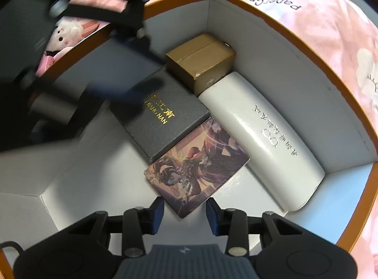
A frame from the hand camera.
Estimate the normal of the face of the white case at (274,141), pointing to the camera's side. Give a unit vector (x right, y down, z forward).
[-0.08, -0.25, -0.97]
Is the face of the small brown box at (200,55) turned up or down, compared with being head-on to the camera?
Up.
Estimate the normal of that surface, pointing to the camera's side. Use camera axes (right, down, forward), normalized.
[0.01, -0.23, -0.97]
